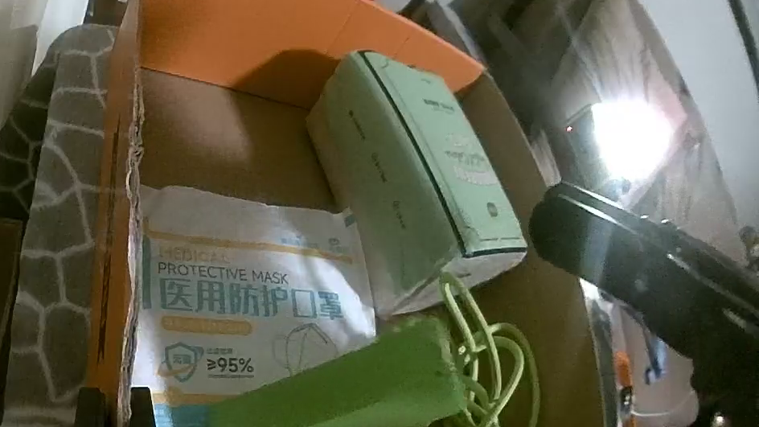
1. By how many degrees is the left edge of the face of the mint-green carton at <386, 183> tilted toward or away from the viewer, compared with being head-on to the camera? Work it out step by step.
Normal (right, down, forward): (-0.73, 0.05, -0.68)
Result: Away by 46°
